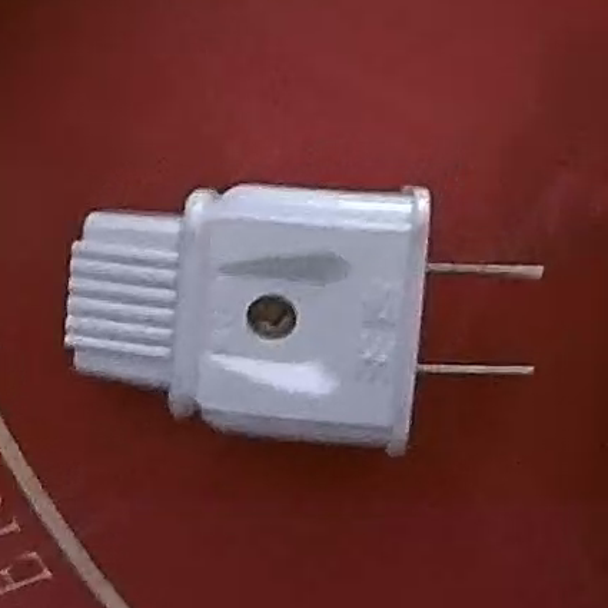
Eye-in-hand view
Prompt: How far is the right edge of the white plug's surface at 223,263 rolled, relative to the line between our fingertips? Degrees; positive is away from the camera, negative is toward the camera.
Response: -7

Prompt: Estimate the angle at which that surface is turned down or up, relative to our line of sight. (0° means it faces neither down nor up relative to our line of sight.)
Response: 8 degrees down

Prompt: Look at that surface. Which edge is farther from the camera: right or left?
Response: Left

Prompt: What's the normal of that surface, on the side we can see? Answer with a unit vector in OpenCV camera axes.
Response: [-0.08, 0.19, -0.98]

